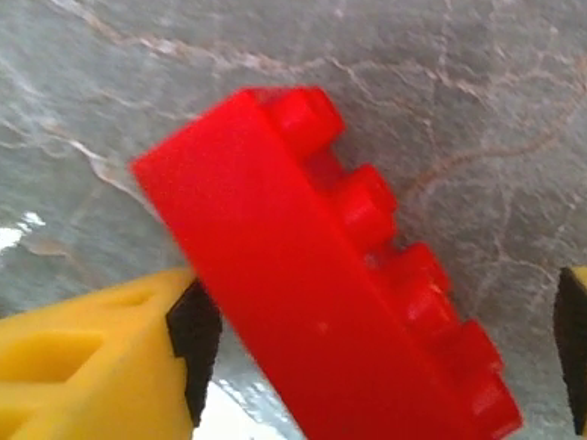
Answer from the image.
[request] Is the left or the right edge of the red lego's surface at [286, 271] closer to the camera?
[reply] Right.
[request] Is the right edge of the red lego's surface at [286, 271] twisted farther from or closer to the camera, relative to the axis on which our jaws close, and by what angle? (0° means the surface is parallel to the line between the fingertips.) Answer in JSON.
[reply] {"direction": "closer", "degrees": 3}
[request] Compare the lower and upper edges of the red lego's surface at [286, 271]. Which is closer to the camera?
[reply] Upper.
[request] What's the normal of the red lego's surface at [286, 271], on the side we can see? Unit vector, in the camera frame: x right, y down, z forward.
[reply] x=-0.20, y=0.32, z=-0.93
